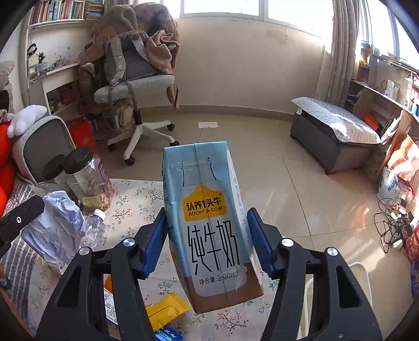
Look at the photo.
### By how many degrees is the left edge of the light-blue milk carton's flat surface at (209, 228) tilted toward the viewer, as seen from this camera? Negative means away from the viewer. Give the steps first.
Normal (right, down, forward): x=0.08, y=-0.36, z=-0.93
Result: 4

